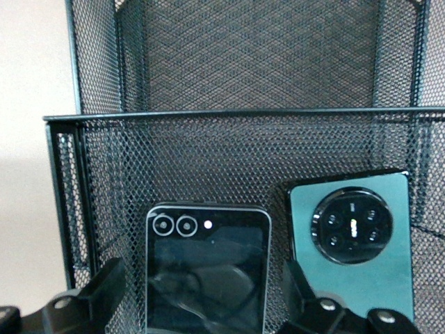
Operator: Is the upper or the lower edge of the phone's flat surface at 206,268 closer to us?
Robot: the upper edge
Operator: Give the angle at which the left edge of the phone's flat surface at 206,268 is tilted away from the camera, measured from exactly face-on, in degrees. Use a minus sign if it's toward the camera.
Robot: 4
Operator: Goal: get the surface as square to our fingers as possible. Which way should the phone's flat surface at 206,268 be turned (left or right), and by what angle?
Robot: 0°
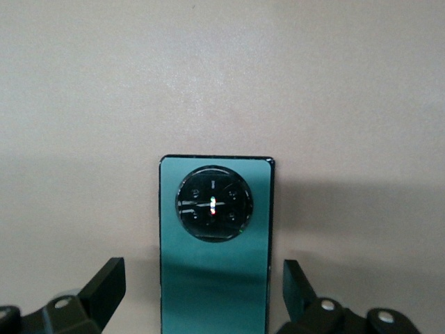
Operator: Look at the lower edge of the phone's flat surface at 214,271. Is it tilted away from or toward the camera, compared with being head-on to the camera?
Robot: away from the camera
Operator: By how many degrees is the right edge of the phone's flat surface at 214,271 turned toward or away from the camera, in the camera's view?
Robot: toward the camera by 10°
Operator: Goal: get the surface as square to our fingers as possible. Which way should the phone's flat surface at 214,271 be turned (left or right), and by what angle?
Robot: turn it right by 7°
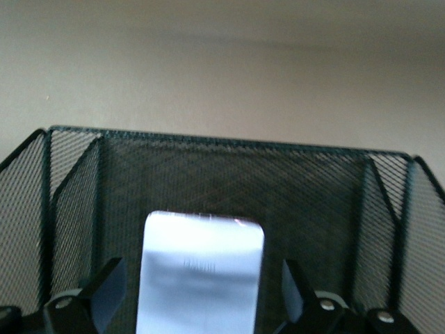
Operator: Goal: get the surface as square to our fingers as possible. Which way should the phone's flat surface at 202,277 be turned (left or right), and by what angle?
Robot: turn it right by 3°
